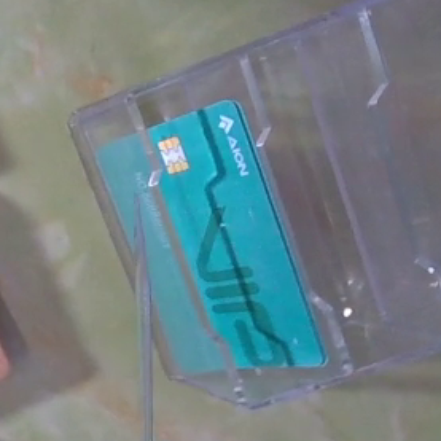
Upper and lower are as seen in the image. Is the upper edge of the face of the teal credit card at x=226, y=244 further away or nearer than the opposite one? nearer
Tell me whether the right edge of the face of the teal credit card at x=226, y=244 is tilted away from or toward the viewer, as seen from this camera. toward
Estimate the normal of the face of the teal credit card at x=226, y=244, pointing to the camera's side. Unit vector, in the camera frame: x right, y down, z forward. x=-0.48, y=0.30, z=-0.82
